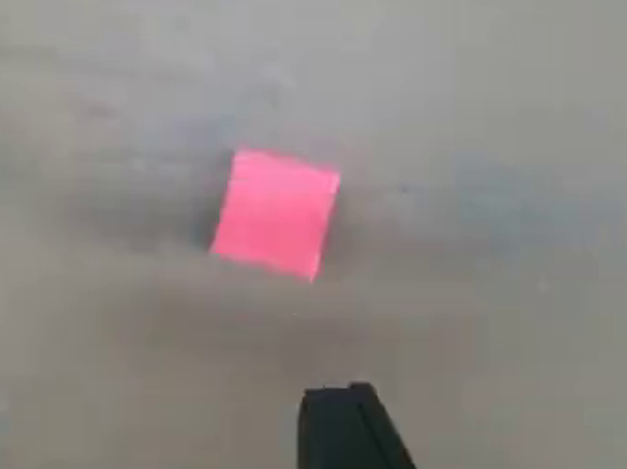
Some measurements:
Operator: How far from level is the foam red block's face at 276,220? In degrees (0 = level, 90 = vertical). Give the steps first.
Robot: Normal (right, down, forward): (0.08, 0.16, -0.98)
Up: (0.09, 0.16, -0.98)
Result: 0 deg
